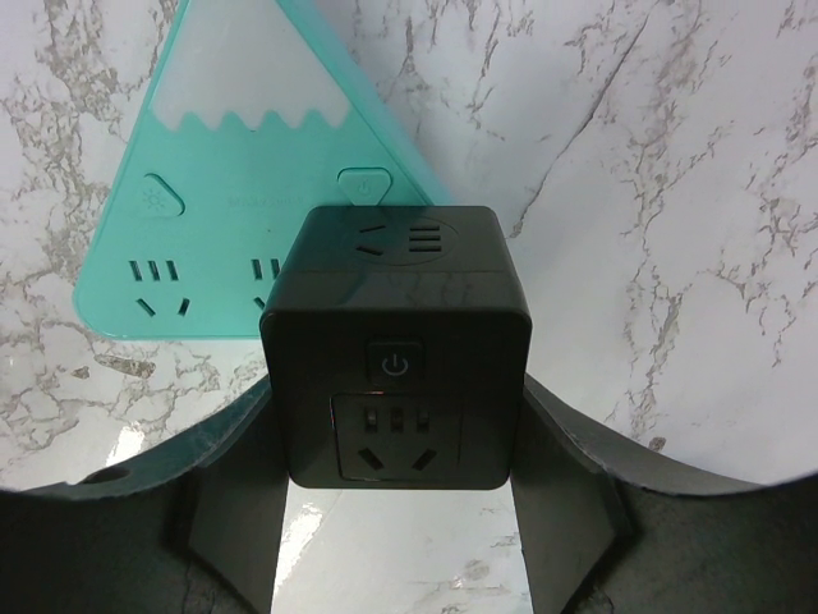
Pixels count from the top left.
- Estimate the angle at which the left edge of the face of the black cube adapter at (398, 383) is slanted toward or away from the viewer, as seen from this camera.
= Away by 2°
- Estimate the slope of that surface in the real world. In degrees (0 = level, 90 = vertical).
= 13°
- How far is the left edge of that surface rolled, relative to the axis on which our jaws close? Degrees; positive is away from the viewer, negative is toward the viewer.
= 1
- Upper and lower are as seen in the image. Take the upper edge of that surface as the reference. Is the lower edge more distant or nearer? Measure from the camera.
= More distant
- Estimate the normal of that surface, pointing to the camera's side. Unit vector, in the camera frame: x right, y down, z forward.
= [-0.01, 0.52, -0.85]
